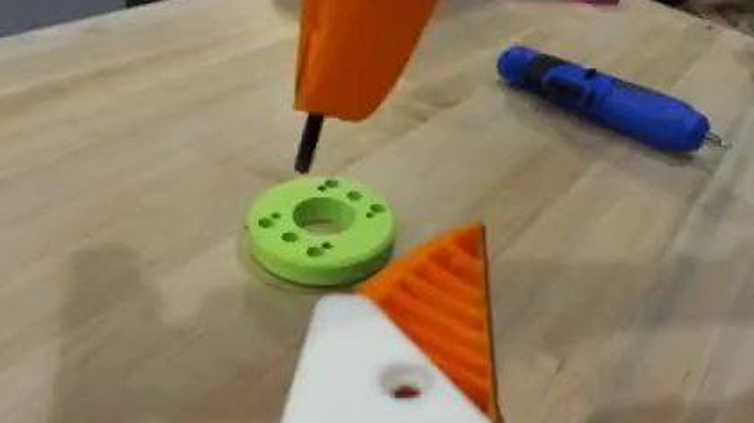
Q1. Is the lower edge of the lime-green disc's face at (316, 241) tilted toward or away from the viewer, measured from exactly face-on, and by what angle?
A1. toward the viewer by 49°

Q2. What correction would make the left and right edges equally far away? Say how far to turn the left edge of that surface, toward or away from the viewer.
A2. turn it away from the viewer by 1°

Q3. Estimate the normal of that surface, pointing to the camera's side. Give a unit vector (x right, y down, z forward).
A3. (0.07, -0.78, -0.62)

